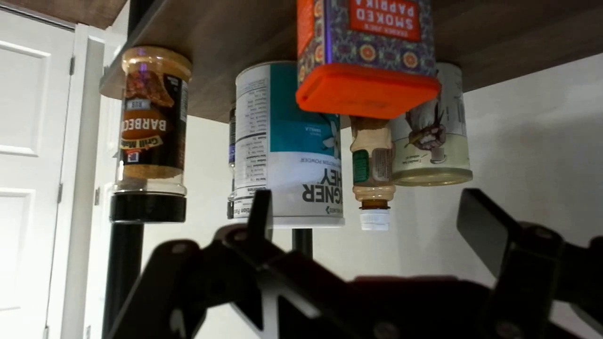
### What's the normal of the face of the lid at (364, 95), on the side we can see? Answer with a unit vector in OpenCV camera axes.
(0.04, 0.97, -0.24)

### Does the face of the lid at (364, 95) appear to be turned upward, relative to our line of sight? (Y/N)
N

